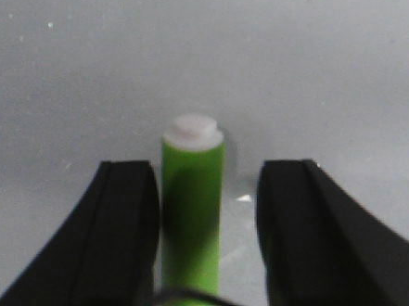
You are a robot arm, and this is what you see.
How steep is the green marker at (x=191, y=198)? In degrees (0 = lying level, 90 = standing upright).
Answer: 1 degree
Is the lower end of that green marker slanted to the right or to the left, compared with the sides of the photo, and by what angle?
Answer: left by 2 degrees
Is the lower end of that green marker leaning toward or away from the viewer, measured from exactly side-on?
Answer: away
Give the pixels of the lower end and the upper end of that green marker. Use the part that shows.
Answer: (x=188, y=292) and (x=194, y=114)
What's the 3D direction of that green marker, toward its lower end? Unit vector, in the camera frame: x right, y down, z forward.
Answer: [-0.03, 0.92, 0.38]
